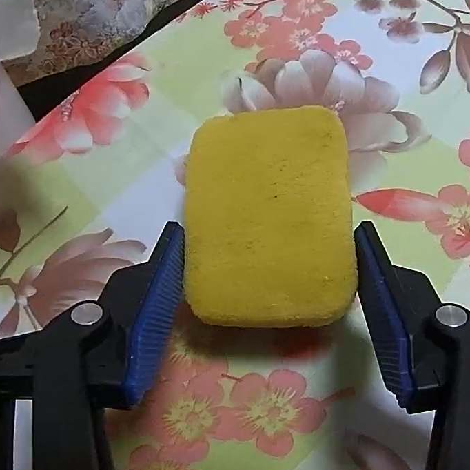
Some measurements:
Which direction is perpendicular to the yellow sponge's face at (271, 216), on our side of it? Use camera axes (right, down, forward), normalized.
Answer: (-0.21, -0.31, -0.93)
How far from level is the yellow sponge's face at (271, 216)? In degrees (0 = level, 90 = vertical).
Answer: 6 degrees
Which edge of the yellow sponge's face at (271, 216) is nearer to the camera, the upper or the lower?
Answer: lower
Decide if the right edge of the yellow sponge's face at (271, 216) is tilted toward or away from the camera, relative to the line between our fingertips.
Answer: toward
